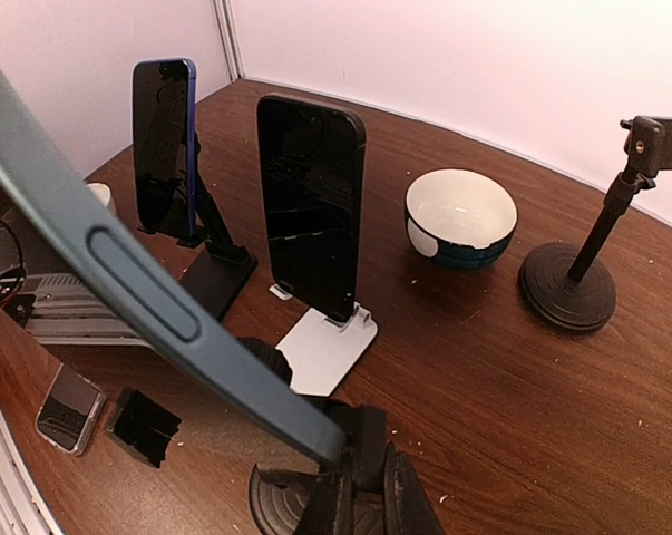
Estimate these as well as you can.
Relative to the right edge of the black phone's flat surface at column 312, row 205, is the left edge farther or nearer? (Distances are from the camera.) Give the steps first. Normal (right, down, forward): x=-0.59, y=0.52, z=-0.62
Result: Farther.
